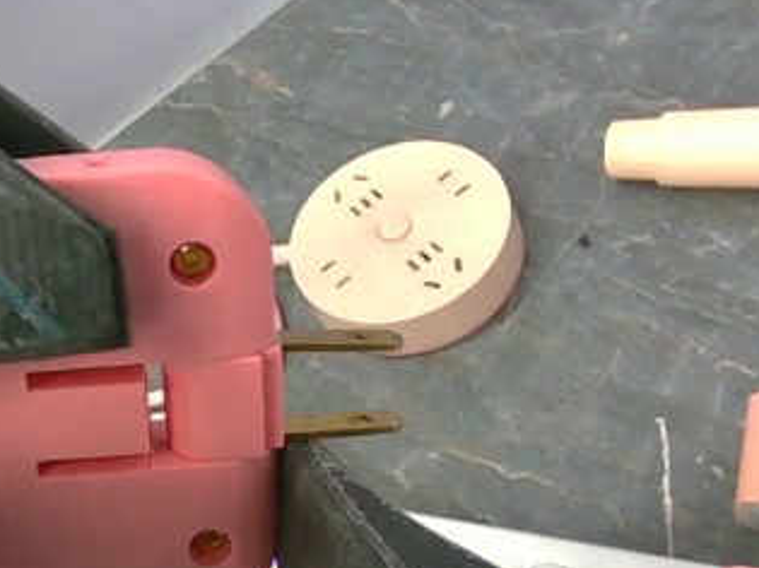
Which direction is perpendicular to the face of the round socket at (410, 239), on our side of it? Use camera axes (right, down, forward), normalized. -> x=-0.29, y=-0.53, z=-0.80
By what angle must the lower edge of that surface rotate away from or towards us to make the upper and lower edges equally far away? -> Turn it 36 degrees away from us.
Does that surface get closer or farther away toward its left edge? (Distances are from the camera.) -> Farther away.
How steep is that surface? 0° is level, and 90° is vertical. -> 1 degree.
